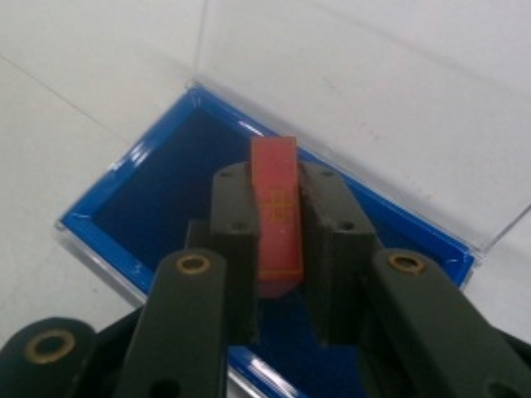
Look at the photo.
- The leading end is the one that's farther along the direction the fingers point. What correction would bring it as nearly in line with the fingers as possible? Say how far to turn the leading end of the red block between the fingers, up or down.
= Turn it 47° down.
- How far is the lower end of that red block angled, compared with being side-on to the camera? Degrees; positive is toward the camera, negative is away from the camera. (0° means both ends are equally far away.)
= 20
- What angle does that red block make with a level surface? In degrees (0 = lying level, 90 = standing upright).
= 2°.
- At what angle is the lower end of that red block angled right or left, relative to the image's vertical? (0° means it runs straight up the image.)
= 4° right.
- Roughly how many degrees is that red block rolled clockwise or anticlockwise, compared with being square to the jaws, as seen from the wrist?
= 1° anticlockwise.
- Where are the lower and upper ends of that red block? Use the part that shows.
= 282,296 and 272,136
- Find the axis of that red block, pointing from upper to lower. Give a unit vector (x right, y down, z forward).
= (0.04, 0.93, -0.37)
